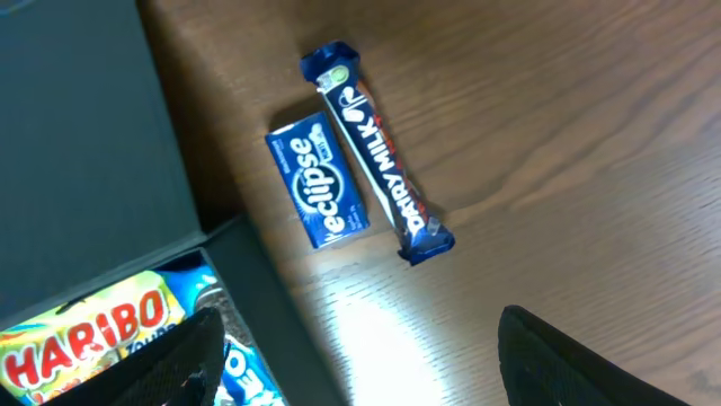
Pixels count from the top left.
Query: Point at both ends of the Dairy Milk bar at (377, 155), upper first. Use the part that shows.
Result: (321, 46) and (430, 259)
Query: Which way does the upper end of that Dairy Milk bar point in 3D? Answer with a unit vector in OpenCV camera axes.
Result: (-0.47, -0.87, -0.16)
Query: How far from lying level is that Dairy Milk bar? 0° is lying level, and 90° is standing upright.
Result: 1°
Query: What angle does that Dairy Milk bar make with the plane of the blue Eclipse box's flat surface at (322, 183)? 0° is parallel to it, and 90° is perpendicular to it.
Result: 2°
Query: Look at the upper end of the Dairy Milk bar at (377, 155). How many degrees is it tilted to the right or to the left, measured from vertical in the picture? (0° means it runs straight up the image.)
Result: 27° left
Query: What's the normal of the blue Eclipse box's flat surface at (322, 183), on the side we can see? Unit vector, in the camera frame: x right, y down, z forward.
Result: (0.08, 0.18, -0.98)
